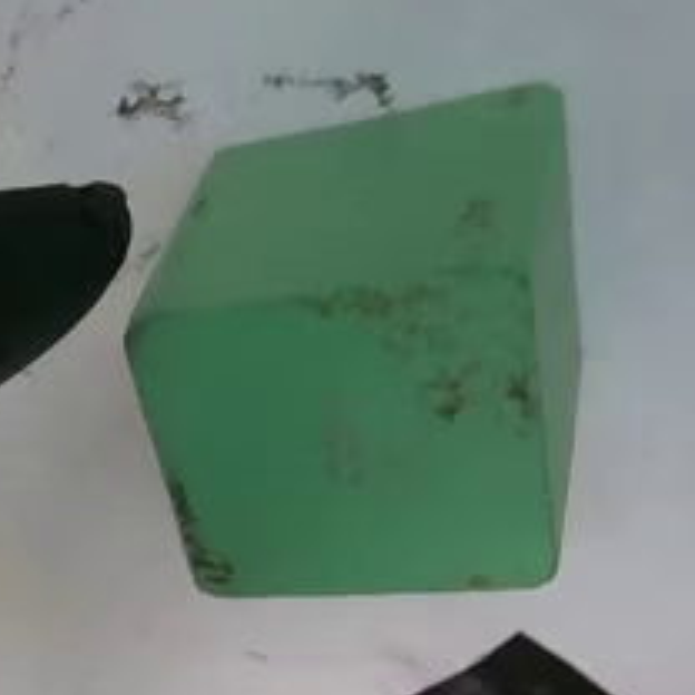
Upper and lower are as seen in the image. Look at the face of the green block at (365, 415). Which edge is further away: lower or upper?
The lower edge
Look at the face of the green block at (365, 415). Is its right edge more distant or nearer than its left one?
Nearer
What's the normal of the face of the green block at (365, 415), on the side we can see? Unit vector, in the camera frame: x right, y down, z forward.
(-0.13, 0.53, -0.84)
